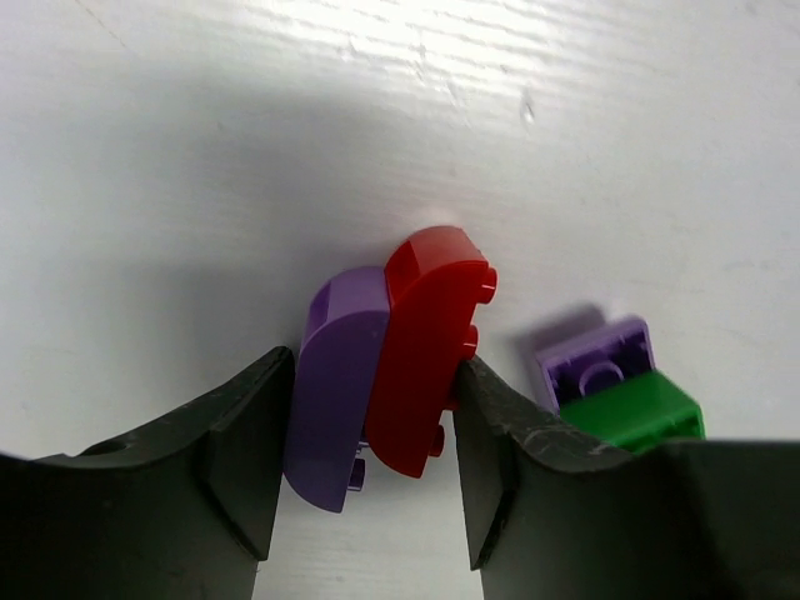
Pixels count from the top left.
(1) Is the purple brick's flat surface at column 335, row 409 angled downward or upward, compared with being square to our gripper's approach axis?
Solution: up
